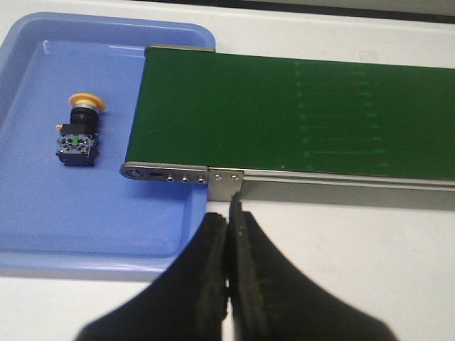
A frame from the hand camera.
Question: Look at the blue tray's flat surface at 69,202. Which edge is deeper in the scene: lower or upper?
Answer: The upper edge.

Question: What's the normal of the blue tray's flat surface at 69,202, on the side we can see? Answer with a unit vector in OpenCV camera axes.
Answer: x=0.06, y=-0.48, z=-0.88

